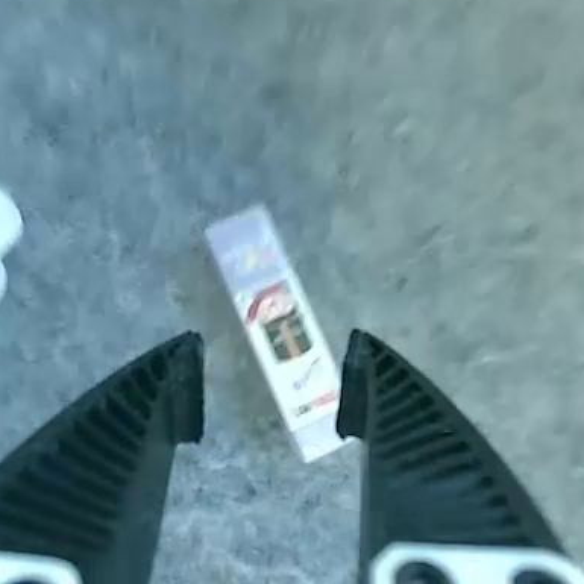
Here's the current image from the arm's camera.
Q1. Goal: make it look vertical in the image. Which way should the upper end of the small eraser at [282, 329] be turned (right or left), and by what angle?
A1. Turn it 21 degrees right.

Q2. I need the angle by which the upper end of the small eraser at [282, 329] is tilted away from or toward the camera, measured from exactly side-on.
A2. 4 degrees toward.

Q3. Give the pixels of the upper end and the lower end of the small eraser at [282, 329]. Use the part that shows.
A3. [238, 213] and [329, 454]

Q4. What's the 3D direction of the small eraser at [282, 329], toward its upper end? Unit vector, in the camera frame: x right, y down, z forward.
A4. x=-0.36, y=-0.93, z=-0.02

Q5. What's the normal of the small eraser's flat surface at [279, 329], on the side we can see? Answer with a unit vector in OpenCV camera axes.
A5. x=0.16, y=-0.04, z=-0.99

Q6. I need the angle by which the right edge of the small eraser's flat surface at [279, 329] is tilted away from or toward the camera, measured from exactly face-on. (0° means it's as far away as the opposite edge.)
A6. 8 degrees away.

